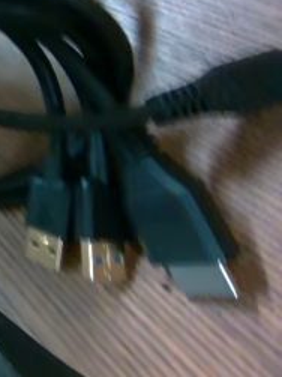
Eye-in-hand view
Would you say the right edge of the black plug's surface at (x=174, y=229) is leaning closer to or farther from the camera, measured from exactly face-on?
closer

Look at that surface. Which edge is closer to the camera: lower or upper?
upper

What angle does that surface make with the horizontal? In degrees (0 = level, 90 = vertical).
23 degrees

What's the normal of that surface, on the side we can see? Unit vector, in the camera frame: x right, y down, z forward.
x=-0.39, y=0.13, z=-0.91

